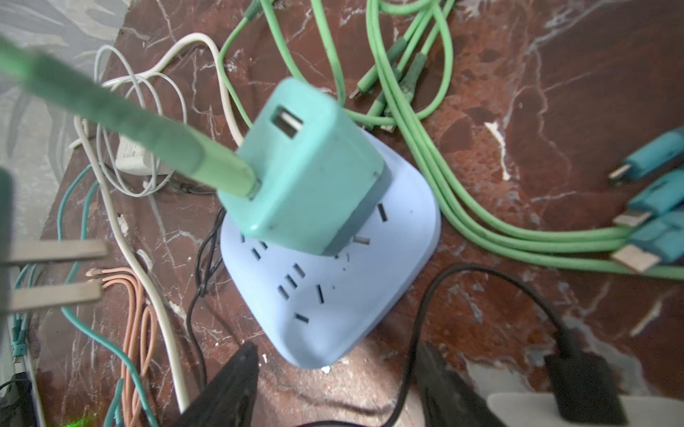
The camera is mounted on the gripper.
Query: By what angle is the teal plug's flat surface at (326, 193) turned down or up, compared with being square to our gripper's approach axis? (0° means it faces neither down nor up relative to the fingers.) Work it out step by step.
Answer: Normal (right, down, forward): (0.59, 0.60, -0.54)
Fingers: (-0.04, -0.45, 0.89)
Result: Down by 20°
